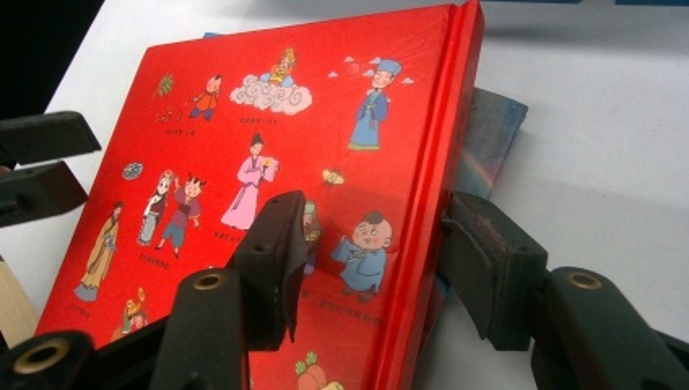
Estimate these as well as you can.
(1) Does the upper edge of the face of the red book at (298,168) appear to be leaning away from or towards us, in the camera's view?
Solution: away
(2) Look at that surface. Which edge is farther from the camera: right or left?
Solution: left
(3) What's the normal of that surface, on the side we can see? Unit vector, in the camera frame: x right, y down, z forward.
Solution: x=-0.45, y=-0.27, z=-0.85
